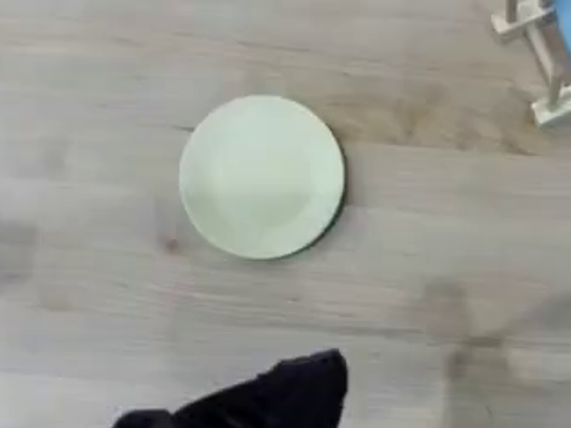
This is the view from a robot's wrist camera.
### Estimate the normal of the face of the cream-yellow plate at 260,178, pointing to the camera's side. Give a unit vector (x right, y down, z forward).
x=-0.31, y=-0.16, z=-0.94

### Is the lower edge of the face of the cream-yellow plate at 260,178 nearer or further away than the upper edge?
Nearer.

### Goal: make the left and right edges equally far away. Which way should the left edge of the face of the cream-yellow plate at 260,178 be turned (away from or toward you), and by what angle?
Turn it toward me by 20°.

